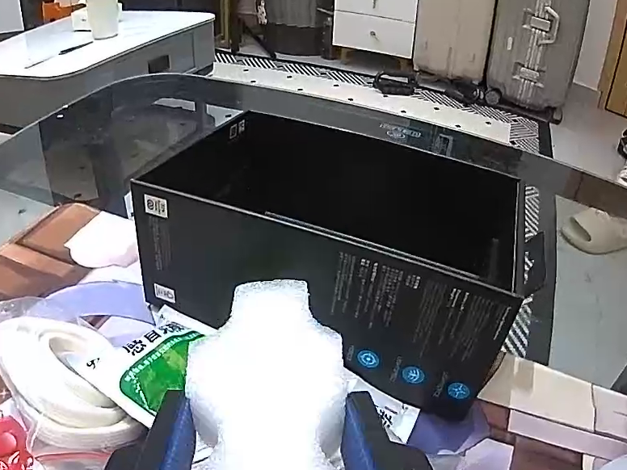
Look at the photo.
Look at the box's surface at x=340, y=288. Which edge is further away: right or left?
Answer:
Left.
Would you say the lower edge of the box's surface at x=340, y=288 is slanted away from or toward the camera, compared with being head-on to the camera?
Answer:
Away.
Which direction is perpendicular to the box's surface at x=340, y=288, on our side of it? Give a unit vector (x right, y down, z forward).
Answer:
(-0.37, 0.47, -0.80)
